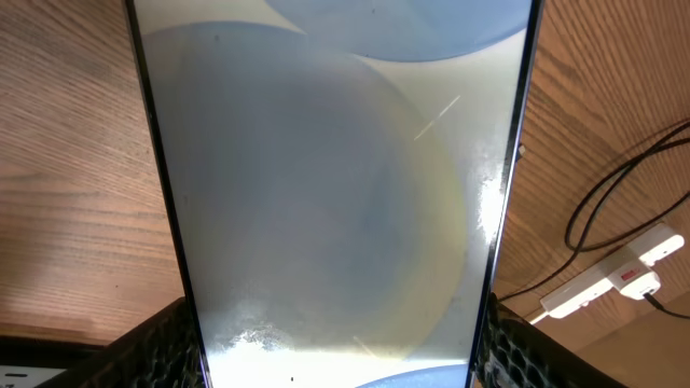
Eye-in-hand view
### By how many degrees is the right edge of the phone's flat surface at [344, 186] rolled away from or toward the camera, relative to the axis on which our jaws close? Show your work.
Normal (right, down, forward): x=0.01, y=0.39, z=-0.92
Line between the fingertips: x=1.00, y=0.01, z=0.00
Result: 1 deg away from the camera.

